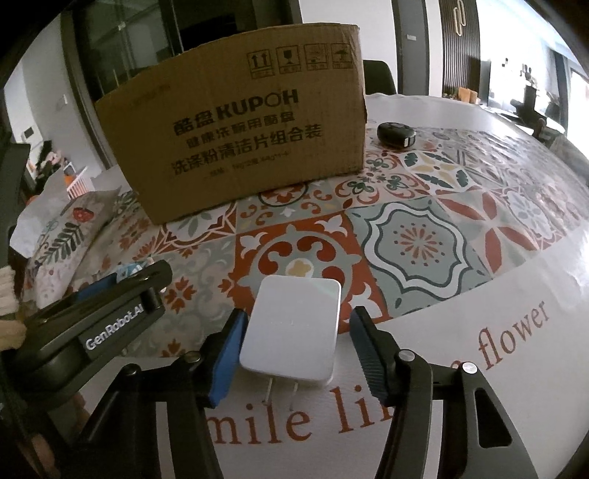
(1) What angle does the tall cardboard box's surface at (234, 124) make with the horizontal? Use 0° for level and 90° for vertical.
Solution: 90 deg
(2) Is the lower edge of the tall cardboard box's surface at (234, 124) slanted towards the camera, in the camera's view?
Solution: nope
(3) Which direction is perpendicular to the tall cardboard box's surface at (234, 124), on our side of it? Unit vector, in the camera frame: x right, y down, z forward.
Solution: [0.19, 0.70, -0.69]
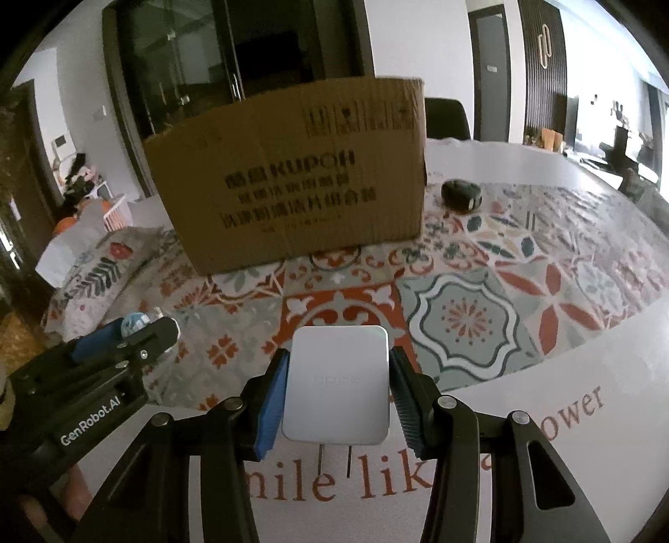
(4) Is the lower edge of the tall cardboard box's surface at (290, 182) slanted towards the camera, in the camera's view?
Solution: nope
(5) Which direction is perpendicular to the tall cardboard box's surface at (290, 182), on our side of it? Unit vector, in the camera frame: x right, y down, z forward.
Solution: [0.10, 0.65, -0.75]
